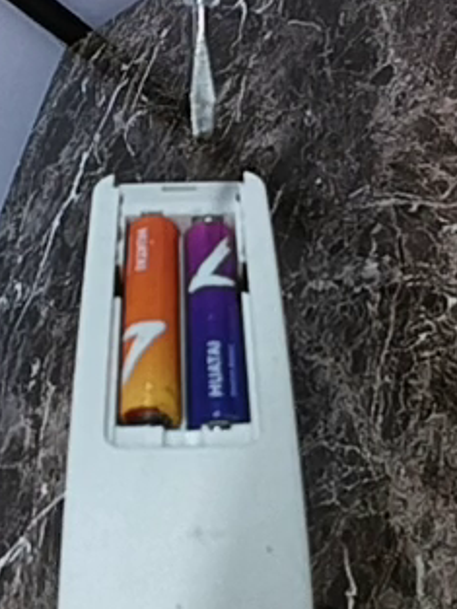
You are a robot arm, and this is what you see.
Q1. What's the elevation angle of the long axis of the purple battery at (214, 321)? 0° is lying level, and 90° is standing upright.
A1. 2 degrees

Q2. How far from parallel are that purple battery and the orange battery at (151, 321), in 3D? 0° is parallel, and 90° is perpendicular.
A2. 1 degree

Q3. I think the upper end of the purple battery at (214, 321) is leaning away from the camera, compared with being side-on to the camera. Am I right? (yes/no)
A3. yes

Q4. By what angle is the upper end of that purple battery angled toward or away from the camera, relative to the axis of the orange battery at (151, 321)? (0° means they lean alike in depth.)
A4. 0 degrees

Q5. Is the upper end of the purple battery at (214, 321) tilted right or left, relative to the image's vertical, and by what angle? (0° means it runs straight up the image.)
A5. 3 degrees left

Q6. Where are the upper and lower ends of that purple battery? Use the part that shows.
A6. (207, 218) and (219, 425)

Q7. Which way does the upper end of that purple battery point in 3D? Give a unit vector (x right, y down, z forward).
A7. [-0.06, -0.79, 0.62]

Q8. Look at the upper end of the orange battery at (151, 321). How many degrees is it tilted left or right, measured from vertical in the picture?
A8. 0 degrees

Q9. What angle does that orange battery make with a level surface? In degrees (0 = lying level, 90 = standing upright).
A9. 2 degrees

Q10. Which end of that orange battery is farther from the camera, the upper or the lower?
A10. upper

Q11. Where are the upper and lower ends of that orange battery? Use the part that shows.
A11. (152, 216) and (151, 427)

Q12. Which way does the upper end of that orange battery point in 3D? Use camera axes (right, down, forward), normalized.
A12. [-0.07, -0.78, 0.62]

